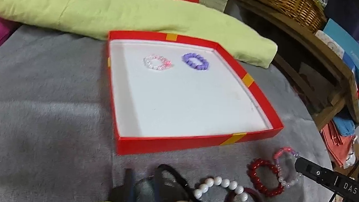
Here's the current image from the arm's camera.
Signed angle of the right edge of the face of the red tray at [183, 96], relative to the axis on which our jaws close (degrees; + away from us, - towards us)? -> 8
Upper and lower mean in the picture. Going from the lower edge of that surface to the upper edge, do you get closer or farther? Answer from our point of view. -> Farther
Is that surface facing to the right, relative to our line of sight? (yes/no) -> Yes
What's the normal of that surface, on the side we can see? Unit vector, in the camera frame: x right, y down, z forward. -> [0.31, -0.70, -0.64]
